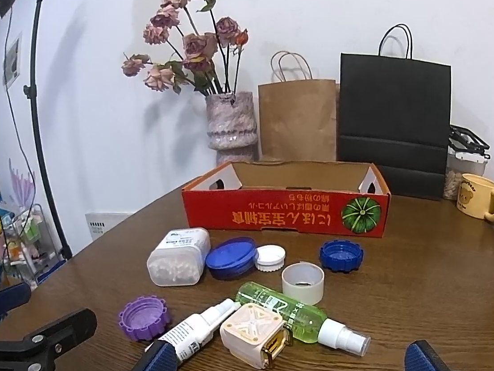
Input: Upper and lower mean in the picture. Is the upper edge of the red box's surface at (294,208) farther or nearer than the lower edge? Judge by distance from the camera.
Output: nearer
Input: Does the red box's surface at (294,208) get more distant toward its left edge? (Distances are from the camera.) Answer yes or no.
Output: yes
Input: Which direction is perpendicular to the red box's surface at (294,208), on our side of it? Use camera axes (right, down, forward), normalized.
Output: x=-0.29, y=0.34, z=-0.89
